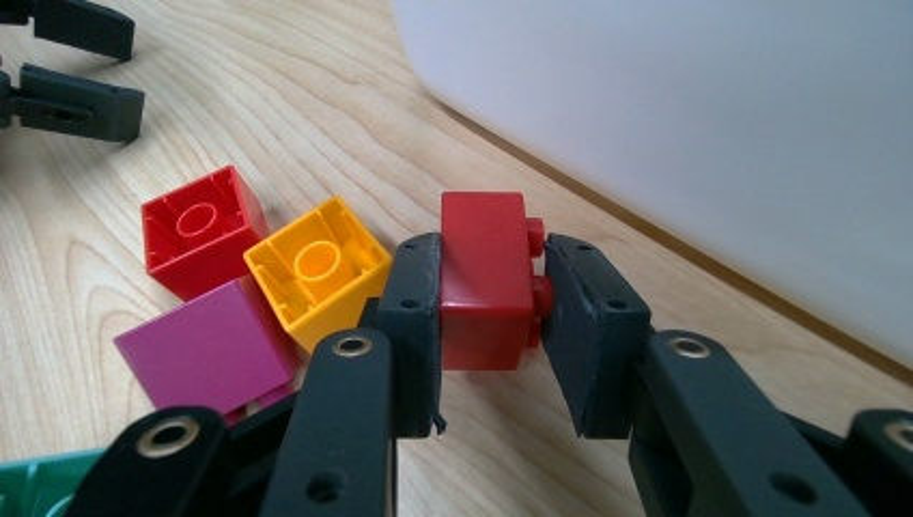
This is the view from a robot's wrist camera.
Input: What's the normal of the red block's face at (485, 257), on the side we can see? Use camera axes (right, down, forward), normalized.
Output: x=0.01, y=-0.61, z=-0.79
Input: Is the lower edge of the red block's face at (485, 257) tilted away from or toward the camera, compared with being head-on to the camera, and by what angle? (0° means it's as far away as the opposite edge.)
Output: 38 degrees toward.
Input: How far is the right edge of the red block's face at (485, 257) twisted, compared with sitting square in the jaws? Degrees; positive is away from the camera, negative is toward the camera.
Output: 0
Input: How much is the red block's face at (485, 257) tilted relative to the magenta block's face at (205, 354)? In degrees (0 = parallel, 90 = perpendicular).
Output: 42 degrees.
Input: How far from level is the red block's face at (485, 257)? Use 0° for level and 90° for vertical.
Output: 10 degrees.
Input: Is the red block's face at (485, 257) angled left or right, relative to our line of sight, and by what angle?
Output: 4 degrees right.
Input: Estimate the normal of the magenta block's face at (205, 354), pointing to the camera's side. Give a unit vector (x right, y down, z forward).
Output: x=0.20, y=0.06, z=-0.98
